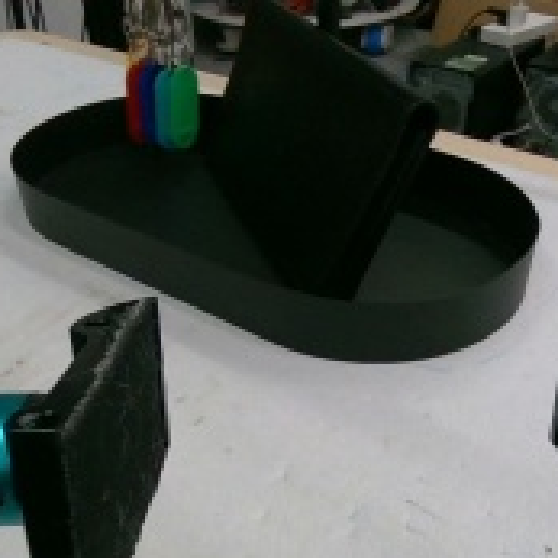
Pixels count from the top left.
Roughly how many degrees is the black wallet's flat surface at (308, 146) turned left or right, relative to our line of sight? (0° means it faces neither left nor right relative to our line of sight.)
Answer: Left by 60°.
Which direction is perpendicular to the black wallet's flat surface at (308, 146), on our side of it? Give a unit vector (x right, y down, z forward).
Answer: [-0.86, -0.17, -0.48]
